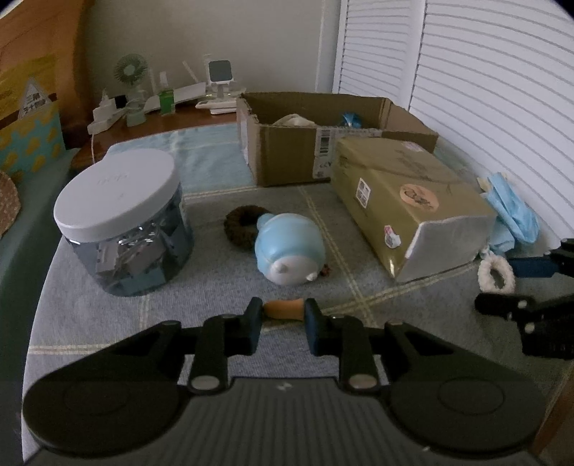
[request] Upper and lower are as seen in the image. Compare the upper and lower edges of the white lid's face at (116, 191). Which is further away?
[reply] upper
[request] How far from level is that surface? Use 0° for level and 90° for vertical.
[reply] 2°
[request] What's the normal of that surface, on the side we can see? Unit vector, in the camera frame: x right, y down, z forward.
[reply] (0.04, -0.72, -0.69)
